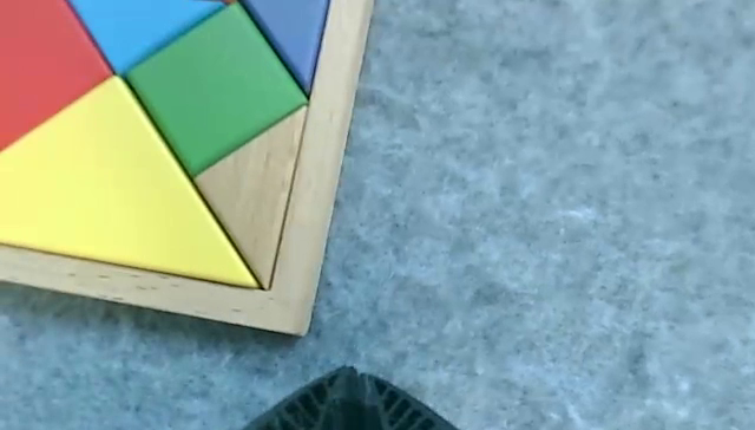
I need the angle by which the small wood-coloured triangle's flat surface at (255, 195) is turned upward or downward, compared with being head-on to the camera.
up by 16°

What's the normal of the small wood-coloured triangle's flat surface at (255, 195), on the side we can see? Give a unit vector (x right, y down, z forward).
x=-0.04, y=-0.23, z=-0.97

